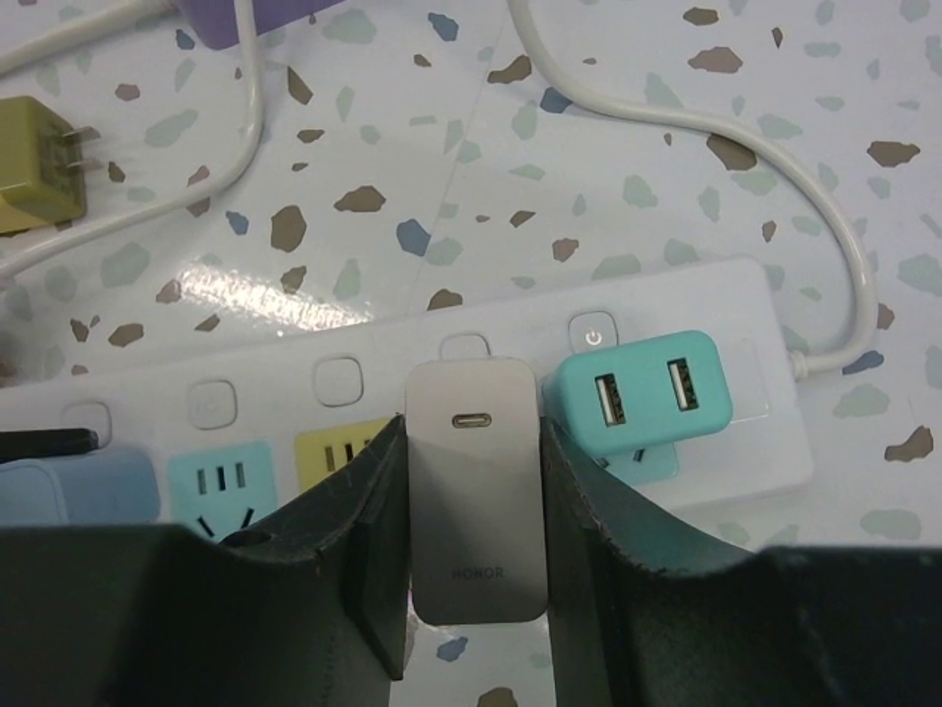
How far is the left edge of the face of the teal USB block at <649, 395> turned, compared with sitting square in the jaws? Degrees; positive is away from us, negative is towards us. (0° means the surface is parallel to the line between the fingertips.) 1
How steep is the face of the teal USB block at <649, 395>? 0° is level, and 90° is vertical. 1°
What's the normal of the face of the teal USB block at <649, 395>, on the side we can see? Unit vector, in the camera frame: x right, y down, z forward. [-0.04, -0.15, -0.99]
